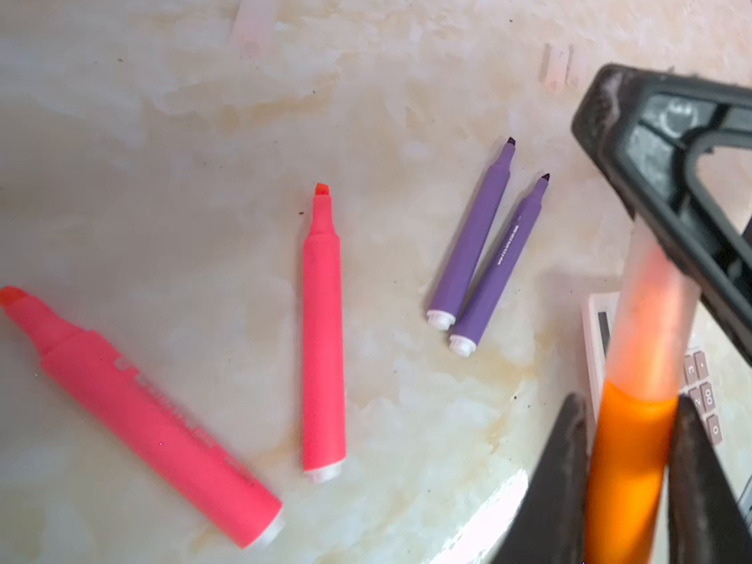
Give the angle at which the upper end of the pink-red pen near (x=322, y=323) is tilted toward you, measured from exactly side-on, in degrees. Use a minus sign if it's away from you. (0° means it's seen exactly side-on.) -6
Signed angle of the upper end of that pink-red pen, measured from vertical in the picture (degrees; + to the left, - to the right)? 1
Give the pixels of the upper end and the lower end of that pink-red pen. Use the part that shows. (x=321, y=184) and (x=324, y=481)
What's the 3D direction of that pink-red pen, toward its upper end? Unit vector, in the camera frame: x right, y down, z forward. (-0.09, -0.98, 0.16)
